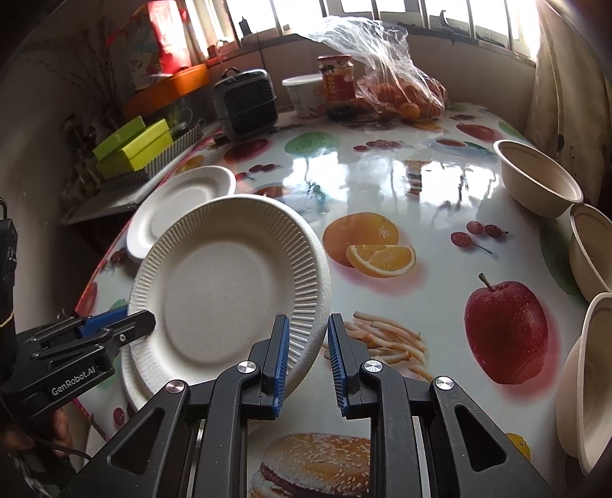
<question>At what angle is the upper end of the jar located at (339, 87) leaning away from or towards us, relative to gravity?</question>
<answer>0°</answer>
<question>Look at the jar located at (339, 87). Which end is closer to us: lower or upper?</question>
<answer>upper</answer>
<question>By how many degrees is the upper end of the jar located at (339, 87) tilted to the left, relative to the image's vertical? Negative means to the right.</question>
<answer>6</answer>
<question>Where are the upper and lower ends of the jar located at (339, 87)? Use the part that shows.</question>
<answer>(335, 55) and (342, 119)</answer>
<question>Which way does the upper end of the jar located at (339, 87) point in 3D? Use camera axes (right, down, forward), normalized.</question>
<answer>[-0.14, -0.66, -0.74]</answer>
